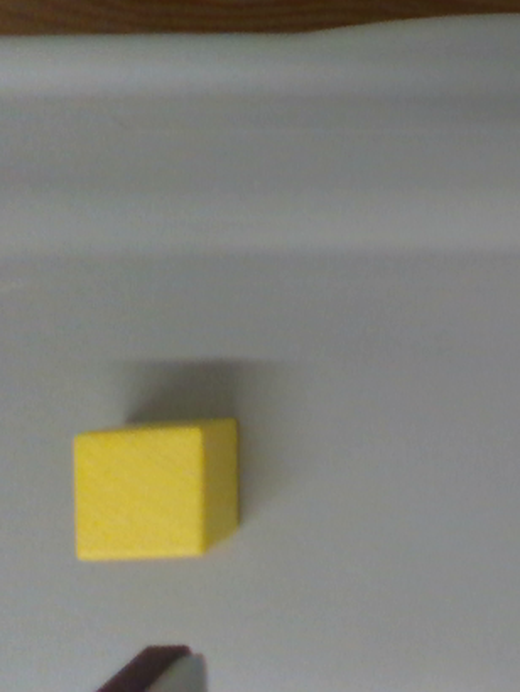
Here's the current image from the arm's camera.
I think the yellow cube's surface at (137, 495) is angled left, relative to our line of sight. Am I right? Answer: yes
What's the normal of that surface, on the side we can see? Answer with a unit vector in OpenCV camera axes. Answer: x=-0.22, y=-0.09, z=-0.97
